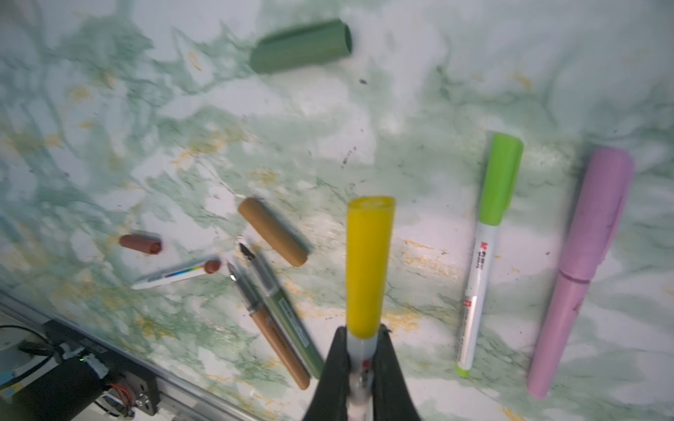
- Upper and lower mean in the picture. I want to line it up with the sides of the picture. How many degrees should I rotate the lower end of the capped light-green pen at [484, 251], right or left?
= Turn it 11° right.
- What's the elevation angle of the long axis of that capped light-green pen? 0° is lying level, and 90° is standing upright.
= 1°.
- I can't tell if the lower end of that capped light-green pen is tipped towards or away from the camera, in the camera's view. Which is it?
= Away.
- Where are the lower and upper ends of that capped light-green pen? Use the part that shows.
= [459, 375] and [506, 132]
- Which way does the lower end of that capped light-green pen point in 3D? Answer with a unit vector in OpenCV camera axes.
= (0.01, 0.94, 0.33)
